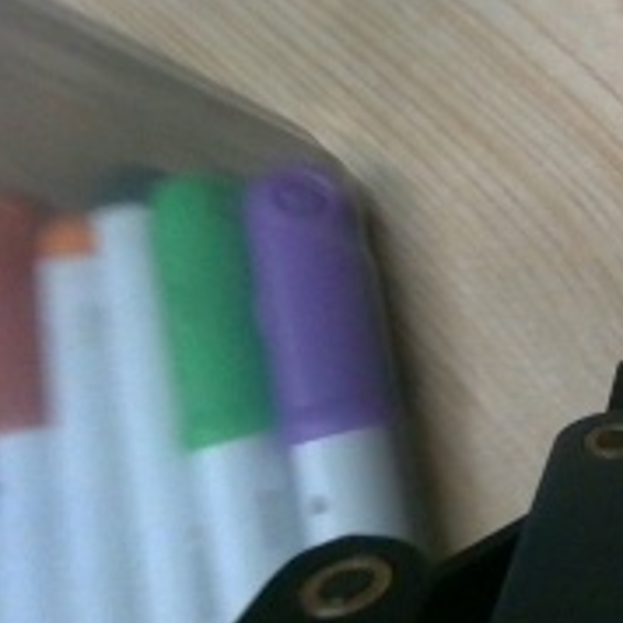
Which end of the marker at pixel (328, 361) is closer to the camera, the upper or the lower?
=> lower
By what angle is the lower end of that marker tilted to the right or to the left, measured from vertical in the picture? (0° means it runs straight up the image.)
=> 11 degrees right
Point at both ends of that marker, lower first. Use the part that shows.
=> (367, 550) and (291, 171)
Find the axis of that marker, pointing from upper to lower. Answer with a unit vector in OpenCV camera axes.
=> [0.18, 0.96, -0.23]
